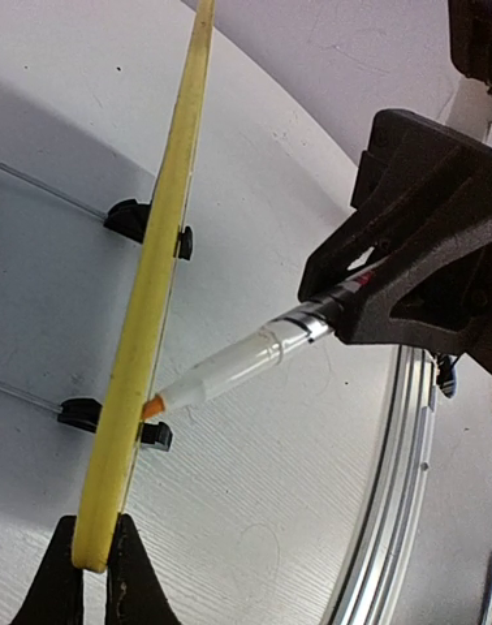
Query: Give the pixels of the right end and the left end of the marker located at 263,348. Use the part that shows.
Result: 378,270 and 143,420
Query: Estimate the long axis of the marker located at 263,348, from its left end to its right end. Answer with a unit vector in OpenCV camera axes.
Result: x=0.76, y=-0.43, z=0.49
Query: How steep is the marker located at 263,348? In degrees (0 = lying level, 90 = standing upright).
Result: 19 degrees
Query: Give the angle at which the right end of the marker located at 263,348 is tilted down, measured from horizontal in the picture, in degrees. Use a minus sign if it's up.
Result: -32
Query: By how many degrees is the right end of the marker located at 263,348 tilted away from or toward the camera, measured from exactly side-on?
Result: away from the camera by 32 degrees
